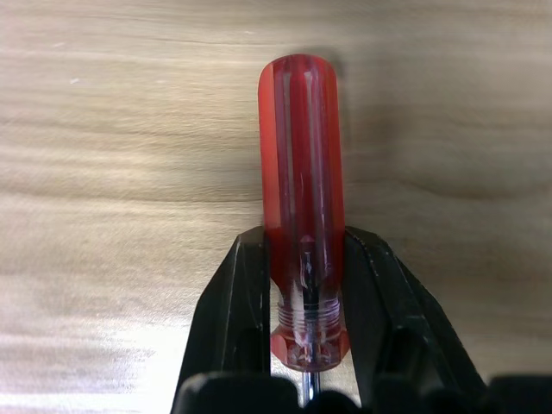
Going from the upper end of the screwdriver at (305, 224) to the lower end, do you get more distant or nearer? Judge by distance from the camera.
more distant
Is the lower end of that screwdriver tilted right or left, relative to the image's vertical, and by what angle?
right by 3 deg
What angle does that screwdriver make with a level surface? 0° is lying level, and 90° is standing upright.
7 deg
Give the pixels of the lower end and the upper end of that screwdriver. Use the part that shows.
(314, 403) and (297, 54)
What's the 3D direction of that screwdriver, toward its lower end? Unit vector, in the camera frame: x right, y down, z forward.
(0.06, 0.99, 0.09)
